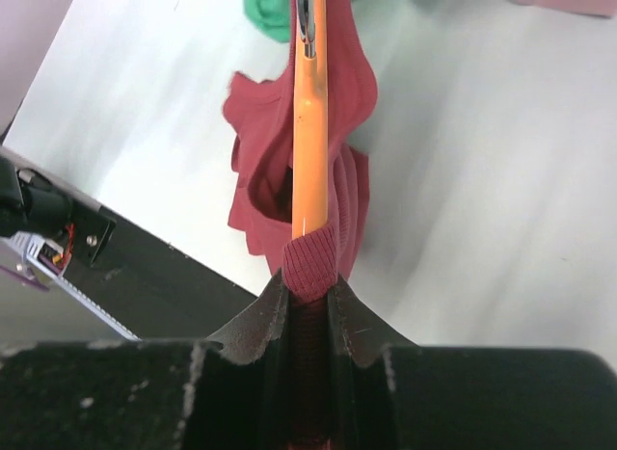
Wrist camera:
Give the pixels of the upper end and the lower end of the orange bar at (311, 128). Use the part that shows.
(314, 0) and (309, 238)
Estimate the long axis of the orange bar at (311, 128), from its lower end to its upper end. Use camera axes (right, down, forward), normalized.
[0.02, -0.98, 0.20]
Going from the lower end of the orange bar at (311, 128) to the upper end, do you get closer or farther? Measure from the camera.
Farther.
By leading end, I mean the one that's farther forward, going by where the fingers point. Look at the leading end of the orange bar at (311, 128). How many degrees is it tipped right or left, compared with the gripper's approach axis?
Right by 1 deg.
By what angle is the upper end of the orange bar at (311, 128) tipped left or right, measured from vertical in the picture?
Right by 1 deg.
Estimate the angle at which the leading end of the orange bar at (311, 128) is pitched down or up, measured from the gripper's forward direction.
Up by 29 deg.
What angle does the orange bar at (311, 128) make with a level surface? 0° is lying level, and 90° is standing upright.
1 deg.
